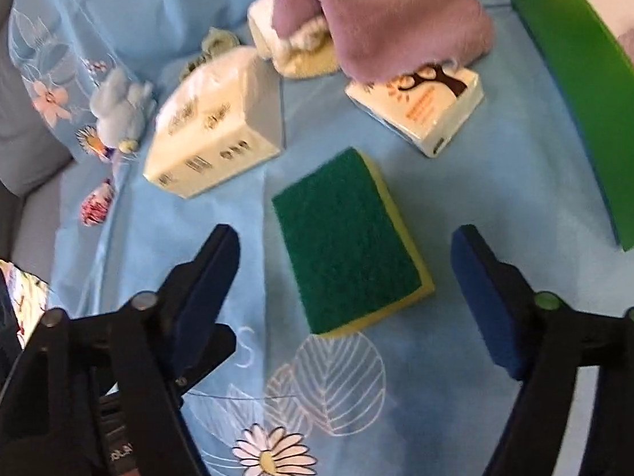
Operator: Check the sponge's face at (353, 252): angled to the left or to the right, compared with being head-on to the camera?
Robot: To the left
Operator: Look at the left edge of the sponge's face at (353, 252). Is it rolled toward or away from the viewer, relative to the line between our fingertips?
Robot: Away from the viewer
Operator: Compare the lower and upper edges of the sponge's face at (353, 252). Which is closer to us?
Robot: The lower edge
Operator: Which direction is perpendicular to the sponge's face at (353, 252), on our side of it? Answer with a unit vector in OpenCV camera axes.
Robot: [-0.50, -0.24, -0.83]
